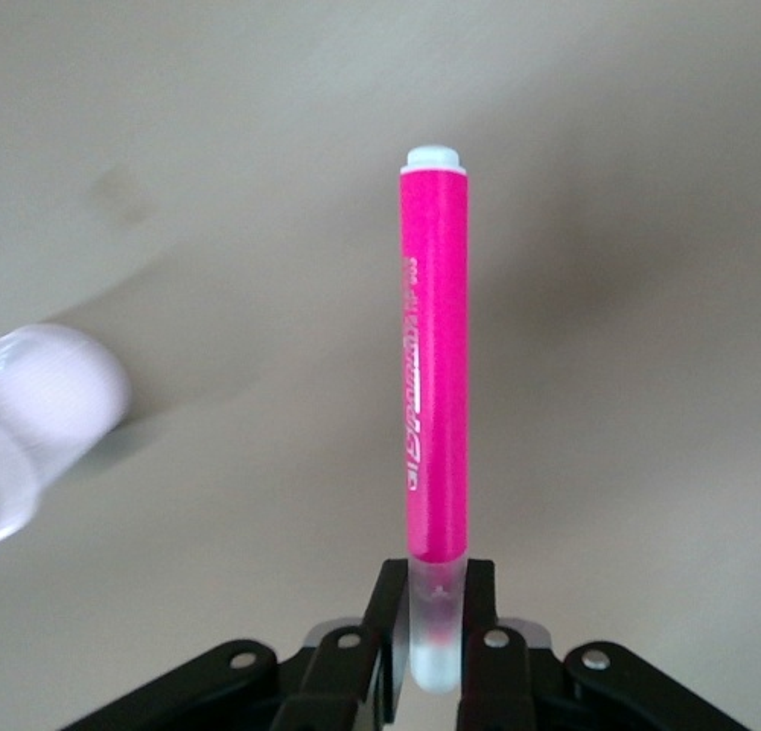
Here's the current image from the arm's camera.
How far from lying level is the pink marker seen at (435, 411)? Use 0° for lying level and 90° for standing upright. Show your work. Ends: upper (431, 146); lower (439, 690)
Axis, lower to upper (right, down, forward): [-0.04, -0.97, -0.23]
Up: [-0.14, 0.44, -0.89]
Result: 12°
